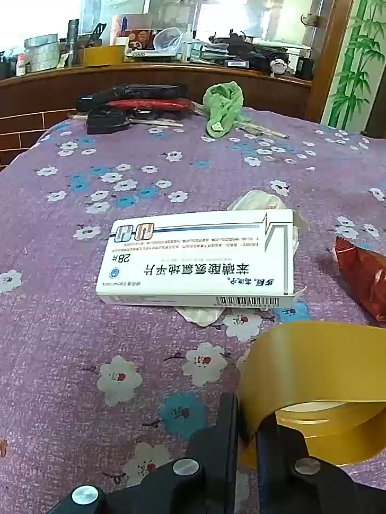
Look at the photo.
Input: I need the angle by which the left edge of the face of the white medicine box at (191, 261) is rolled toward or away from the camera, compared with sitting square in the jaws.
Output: Away by 6 degrees
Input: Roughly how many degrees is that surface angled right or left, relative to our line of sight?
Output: Left by 16 degrees
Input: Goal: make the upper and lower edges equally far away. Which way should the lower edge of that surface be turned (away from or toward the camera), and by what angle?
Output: Turn it away from the camera by 27 degrees
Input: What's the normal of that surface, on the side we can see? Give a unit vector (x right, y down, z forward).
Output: x=-0.24, y=-0.45, z=-0.86
